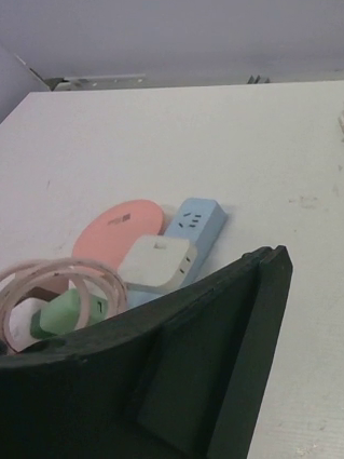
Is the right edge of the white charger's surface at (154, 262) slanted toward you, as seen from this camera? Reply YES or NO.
YES
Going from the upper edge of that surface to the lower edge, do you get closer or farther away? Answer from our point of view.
closer
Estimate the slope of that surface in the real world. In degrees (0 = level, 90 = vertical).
4 degrees
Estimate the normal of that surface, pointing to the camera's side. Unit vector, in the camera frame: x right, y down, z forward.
[-0.48, -0.58, -0.66]
